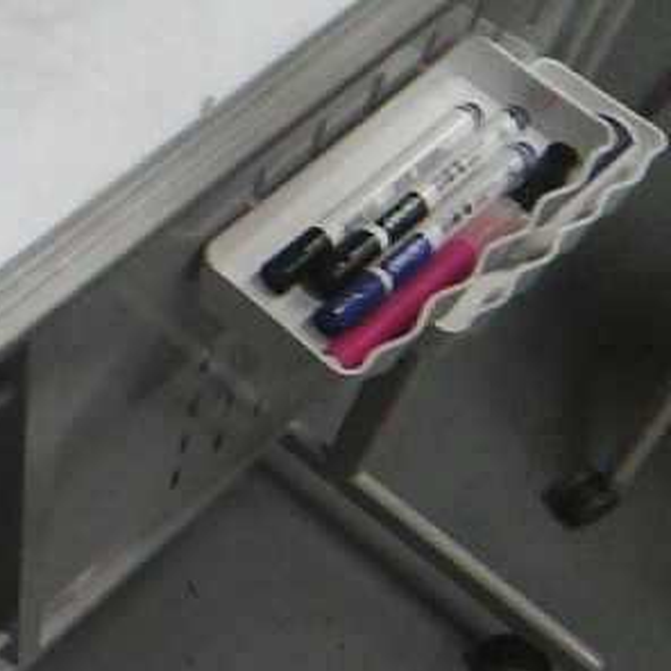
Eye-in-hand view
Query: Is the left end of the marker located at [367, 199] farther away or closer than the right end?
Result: closer
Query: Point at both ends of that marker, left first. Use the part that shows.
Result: [266, 284] and [478, 105]
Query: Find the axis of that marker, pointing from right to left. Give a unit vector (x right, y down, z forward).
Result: x=-0.59, y=0.55, z=-0.60
